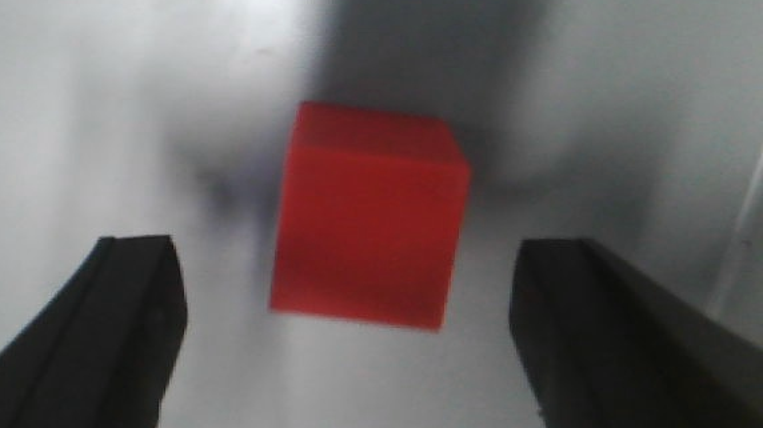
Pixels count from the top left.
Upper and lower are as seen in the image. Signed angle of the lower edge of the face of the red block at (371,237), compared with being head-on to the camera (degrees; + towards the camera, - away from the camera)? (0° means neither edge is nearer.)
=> -21
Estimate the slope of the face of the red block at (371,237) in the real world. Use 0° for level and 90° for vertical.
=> 6 degrees
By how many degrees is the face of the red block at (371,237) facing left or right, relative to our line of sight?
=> Right by 2 degrees
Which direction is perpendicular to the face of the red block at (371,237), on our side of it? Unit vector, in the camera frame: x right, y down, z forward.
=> [0.04, 0.33, -0.94]
